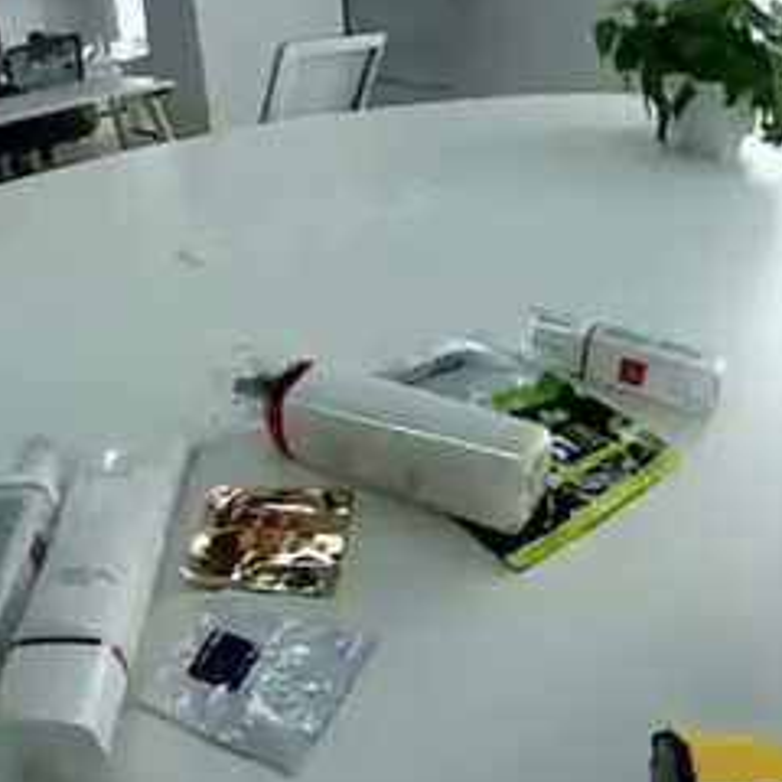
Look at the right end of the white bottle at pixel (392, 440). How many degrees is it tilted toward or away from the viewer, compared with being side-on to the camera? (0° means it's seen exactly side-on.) toward by 22°
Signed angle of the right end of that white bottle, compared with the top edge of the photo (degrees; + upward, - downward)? -18
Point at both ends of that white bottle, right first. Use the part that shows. (544, 491) and (240, 390)
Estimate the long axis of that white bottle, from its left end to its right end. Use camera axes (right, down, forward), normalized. (0.89, 0.26, -0.37)
